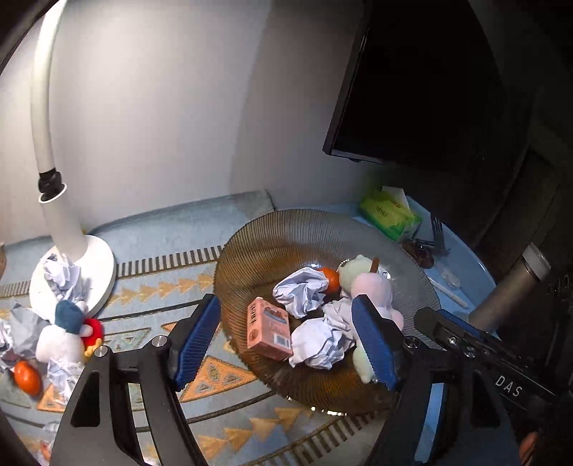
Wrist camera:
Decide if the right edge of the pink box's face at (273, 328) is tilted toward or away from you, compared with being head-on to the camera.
away
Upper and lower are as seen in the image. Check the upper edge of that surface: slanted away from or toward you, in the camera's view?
away
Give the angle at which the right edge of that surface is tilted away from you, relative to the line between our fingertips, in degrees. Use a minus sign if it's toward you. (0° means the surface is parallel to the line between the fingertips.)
39
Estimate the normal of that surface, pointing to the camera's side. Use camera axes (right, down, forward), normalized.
x=0.65, y=-0.69, z=-0.34
